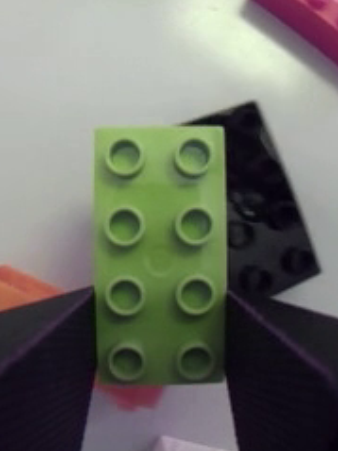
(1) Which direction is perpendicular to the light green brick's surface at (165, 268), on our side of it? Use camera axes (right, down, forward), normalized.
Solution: x=0.00, y=0.08, z=-1.00
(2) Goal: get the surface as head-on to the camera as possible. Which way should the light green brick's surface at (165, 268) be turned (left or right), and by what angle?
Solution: 0°
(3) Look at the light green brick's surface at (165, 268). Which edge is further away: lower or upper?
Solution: the lower edge
